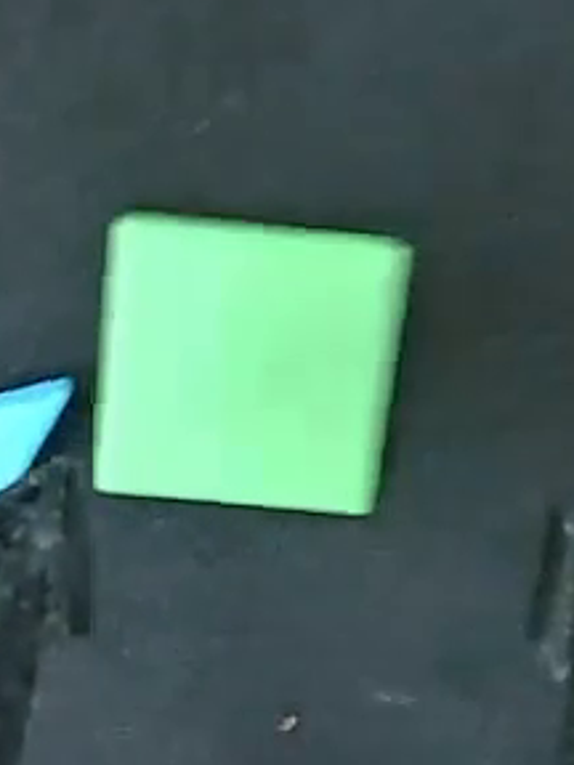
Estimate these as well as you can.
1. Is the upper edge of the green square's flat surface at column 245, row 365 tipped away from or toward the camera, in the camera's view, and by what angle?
Toward the camera by 16 degrees
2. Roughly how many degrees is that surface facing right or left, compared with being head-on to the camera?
Right by 7 degrees
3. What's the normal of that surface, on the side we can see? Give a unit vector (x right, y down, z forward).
(0.15, 0.29, -0.95)
